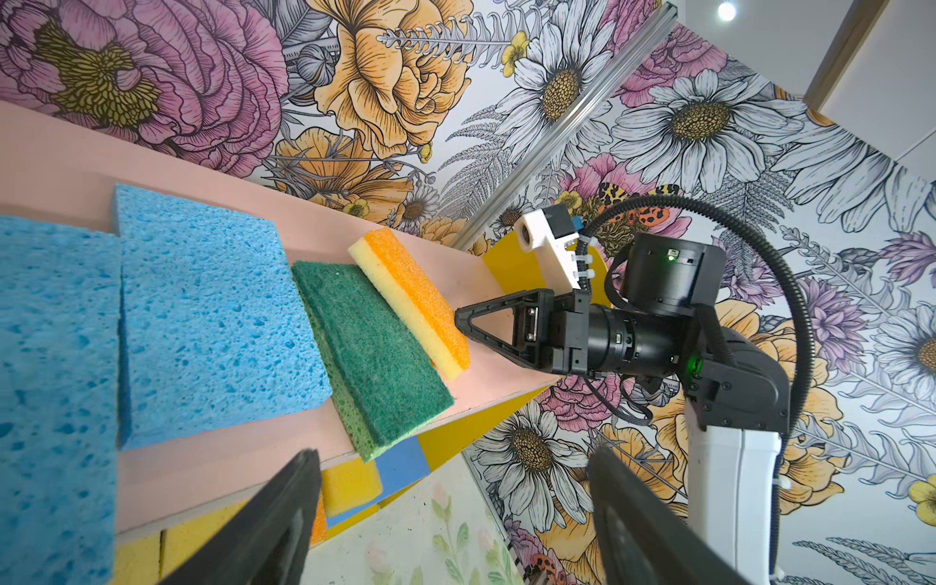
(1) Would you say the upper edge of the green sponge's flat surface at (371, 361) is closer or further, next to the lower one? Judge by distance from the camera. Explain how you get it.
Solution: Normal (right, down, forward): (0.67, -0.63, -0.40)
Result: further
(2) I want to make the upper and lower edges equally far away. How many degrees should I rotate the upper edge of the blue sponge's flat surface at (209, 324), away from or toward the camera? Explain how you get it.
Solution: Normal (right, down, forward): (0.68, -0.62, -0.40)
Result: turn it 36° toward the camera
